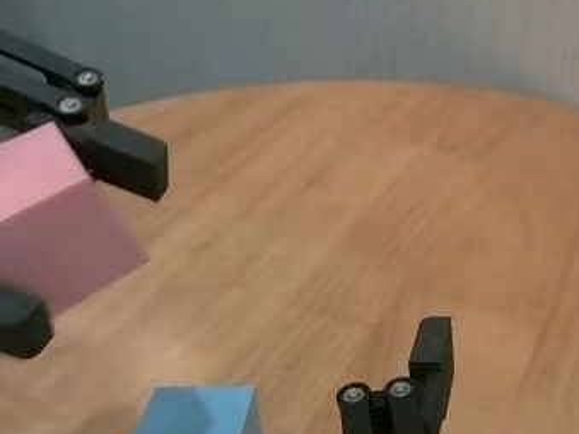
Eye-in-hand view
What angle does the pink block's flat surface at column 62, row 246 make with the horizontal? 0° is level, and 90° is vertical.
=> 88°.
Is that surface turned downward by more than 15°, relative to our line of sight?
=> Yes.
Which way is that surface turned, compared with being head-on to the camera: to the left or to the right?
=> To the right.
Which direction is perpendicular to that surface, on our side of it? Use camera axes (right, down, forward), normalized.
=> (0.46, 0.47, -0.76)
